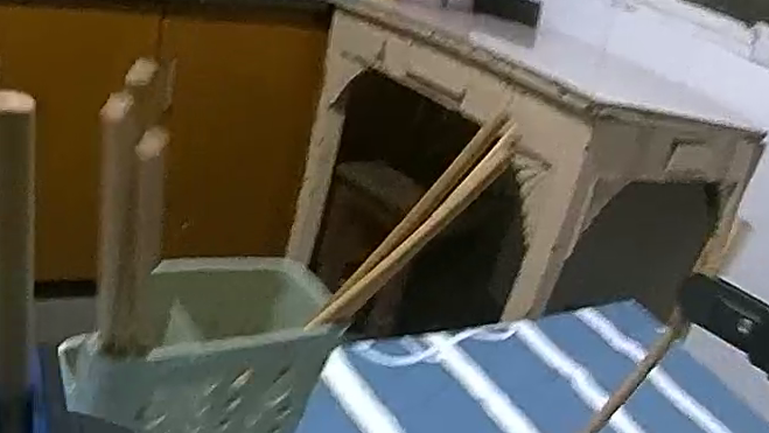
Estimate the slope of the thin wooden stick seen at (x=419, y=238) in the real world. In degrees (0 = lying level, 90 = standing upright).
62 degrees.
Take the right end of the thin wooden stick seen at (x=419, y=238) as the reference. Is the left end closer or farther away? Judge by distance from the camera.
Farther away.
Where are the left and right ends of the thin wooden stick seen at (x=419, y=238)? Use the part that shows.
(x=311, y=333) and (x=520, y=136)
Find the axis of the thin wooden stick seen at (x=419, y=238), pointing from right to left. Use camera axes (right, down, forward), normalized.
(-0.70, 0.65, 0.28)
